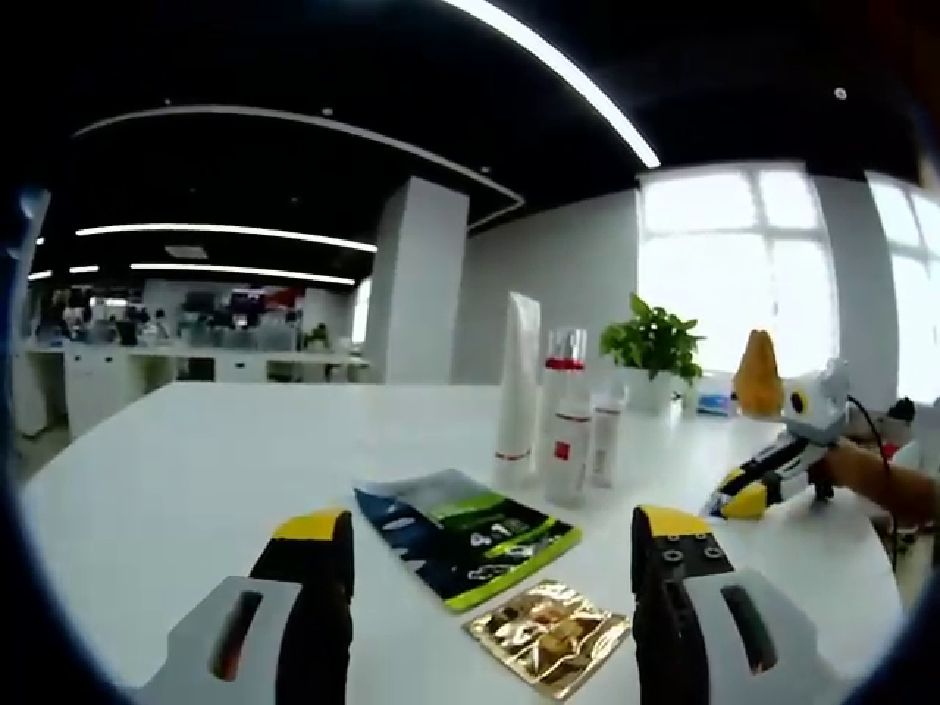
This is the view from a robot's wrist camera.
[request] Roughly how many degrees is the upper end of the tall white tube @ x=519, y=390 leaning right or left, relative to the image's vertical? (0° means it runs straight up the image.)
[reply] Right by 2 degrees
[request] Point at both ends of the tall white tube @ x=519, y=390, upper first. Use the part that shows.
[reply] x=521, y=293 and x=514, y=487
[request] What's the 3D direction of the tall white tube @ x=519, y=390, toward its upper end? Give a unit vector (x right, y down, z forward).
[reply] x=0.02, y=-1.00, z=-0.02
